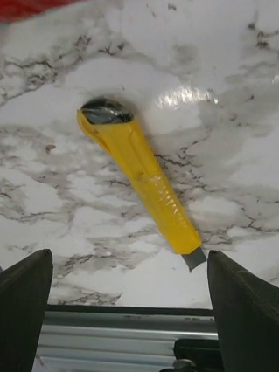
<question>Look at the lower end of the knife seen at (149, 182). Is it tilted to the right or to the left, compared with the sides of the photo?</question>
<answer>to the right</answer>
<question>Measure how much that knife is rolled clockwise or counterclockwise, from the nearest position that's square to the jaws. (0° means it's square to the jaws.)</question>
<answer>29° counterclockwise</answer>
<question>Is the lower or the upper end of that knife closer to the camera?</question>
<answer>the upper end</answer>
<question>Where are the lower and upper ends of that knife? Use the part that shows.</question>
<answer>(199, 264) and (96, 96)</answer>
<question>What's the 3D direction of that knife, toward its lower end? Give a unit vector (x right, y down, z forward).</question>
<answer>x=0.48, y=0.75, z=0.45</answer>
